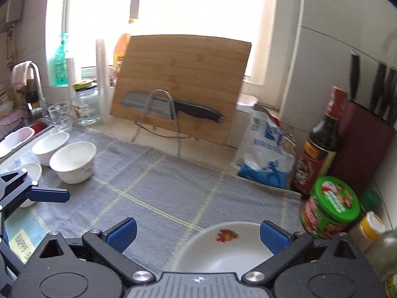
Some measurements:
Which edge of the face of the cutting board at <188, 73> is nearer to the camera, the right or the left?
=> Right
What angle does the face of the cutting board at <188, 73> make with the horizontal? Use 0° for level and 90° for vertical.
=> 66 degrees
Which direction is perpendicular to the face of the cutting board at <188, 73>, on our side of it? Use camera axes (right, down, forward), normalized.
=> [-0.33, 0.06, -0.94]
